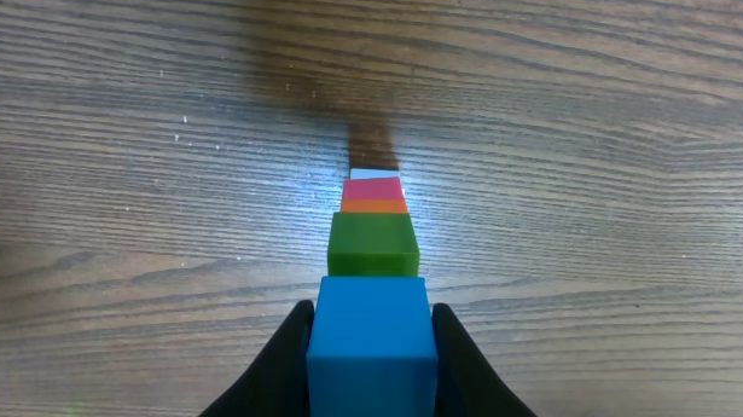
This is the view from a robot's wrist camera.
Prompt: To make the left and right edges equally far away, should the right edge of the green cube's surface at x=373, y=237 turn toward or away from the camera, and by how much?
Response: Turn it toward the camera by 2 deg.

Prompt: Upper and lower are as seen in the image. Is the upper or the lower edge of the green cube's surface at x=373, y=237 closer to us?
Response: Lower.

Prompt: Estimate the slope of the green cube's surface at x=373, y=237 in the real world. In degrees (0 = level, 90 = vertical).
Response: 86 deg.

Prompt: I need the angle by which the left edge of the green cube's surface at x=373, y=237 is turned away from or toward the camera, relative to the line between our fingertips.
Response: 0 deg.

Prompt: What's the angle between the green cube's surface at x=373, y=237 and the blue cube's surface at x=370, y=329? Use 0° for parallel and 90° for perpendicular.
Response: 4 deg.

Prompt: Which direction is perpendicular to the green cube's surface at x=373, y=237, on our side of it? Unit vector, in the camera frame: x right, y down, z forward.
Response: x=0.01, y=-0.89, z=-0.45

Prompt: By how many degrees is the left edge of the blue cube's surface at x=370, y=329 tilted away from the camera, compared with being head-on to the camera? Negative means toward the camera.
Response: -1

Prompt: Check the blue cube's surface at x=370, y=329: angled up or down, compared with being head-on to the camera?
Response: Up.

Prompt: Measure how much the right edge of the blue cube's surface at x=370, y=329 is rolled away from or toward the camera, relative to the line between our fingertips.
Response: Toward by 1 deg.

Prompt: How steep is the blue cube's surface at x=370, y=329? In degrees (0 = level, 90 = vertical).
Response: 82 deg.

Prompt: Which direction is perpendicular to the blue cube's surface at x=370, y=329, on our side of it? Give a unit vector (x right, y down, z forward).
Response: x=0.01, y=-0.86, z=-0.50

